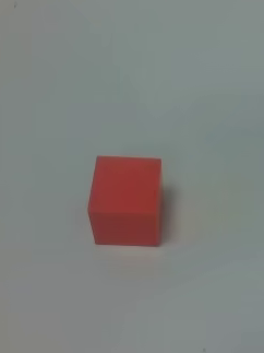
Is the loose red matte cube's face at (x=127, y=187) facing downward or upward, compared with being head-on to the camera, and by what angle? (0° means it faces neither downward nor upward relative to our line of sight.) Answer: upward by 31 deg
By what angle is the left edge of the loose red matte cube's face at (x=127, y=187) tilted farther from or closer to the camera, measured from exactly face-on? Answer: farther from the camera by 5 deg
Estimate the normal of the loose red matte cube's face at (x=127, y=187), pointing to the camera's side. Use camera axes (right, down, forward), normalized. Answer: (-0.07, -0.53, -0.84)
